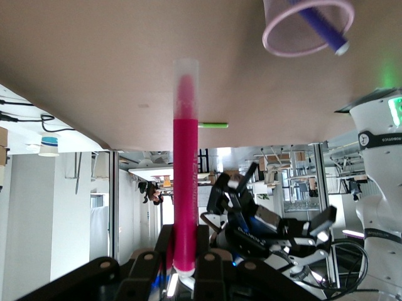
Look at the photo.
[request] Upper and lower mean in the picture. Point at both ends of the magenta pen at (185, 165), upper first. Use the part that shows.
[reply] (185, 58) and (185, 276)
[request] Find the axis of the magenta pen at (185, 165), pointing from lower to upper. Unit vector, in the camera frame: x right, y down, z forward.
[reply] (0.00, -1.00, -0.01)
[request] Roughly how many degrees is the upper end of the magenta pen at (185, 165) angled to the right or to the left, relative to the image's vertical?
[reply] 0 deg
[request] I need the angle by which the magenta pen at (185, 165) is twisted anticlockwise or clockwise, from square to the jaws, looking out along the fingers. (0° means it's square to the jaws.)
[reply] 1 deg clockwise
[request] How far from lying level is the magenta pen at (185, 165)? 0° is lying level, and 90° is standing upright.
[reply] 79 deg
